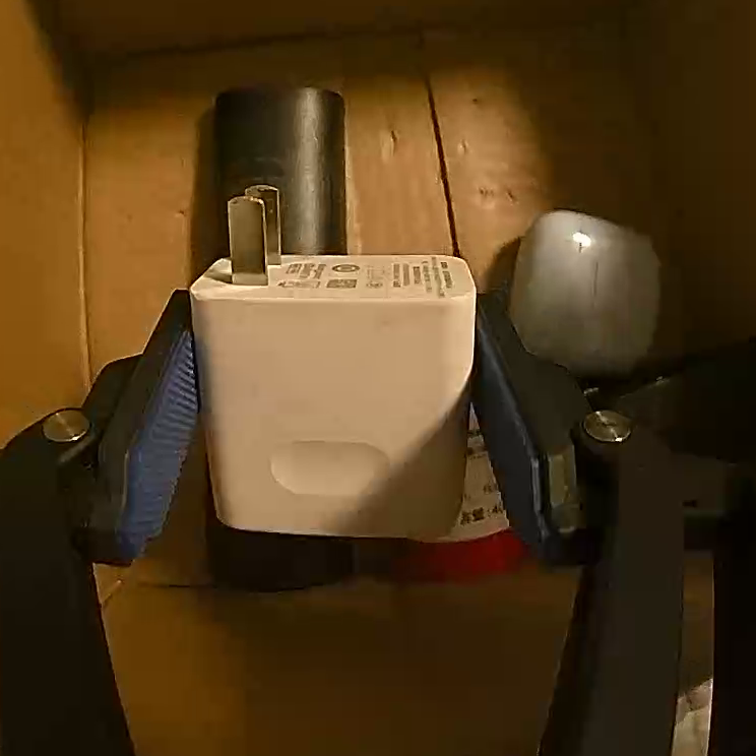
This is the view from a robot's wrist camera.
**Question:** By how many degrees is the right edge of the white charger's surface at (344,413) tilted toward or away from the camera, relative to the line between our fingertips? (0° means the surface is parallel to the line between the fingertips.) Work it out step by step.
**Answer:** Normal (right, down, forward): (0.03, 0.40, -0.92)
Line between the fingertips: (1.00, -0.01, 0.08)
Result: toward by 3°

